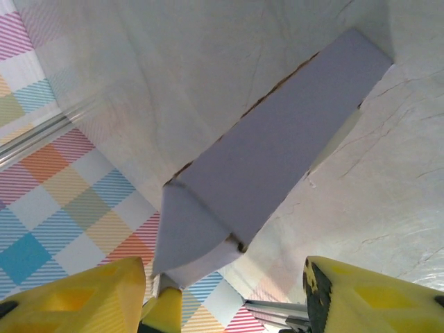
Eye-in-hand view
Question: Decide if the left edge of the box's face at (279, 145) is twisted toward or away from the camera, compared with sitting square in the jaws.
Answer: toward the camera

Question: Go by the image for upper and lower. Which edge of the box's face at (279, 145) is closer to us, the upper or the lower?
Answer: the lower edge

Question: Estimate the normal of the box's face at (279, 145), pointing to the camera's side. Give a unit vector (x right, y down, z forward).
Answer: (0.21, -0.42, -0.89)

